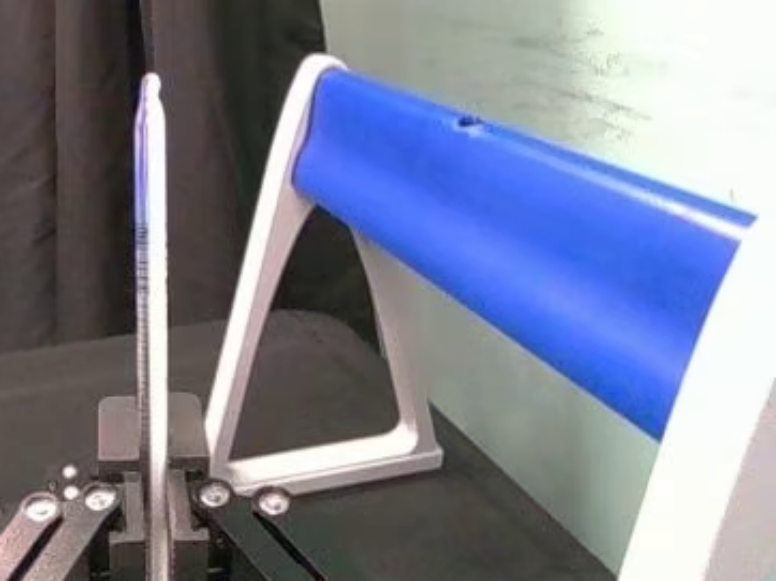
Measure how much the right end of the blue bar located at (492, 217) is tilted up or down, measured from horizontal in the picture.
31 degrees down
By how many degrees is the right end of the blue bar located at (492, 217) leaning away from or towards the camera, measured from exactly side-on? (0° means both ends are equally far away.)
52 degrees towards
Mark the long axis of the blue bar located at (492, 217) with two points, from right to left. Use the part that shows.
(724, 355) and (304, 104)
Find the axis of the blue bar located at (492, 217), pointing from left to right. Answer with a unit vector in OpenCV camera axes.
[0.47, 0.43, -0.77]
